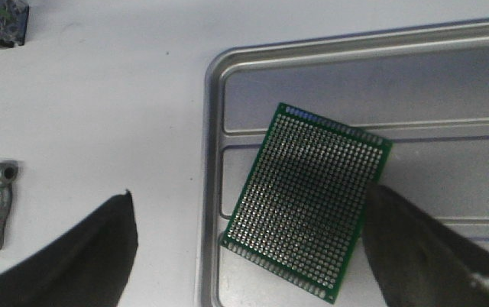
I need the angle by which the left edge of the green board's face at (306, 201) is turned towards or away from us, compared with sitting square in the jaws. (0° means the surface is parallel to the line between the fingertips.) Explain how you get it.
Normal (right, down, forward): (-0.25, -0.18, -0.95)
Line between the fingertips: (1.00, -0.02, -0.01)
Result: Away by 14 degrees
